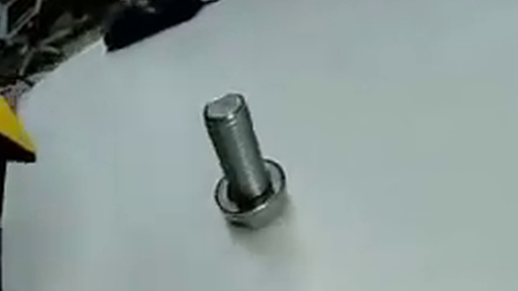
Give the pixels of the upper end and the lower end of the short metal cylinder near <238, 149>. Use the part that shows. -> <220, 97> and <257, 201>
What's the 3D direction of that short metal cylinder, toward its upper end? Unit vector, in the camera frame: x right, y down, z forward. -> (-0.26, -0.76, -0.60)
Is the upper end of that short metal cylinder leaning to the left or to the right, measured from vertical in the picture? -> left
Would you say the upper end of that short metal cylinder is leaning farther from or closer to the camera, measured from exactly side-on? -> closer
